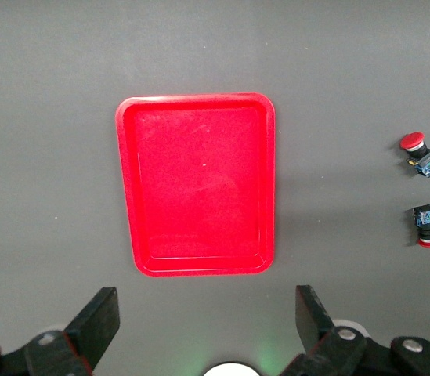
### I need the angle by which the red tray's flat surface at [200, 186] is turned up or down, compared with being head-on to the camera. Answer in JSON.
{"direction": "down", "degrees": 14}

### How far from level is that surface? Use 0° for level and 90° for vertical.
0°

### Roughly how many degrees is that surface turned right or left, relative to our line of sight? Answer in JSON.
{"direction": "left", "degrees": 5}

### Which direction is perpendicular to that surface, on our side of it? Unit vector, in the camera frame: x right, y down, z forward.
x=-0.03, y=0.25, z=-0.97

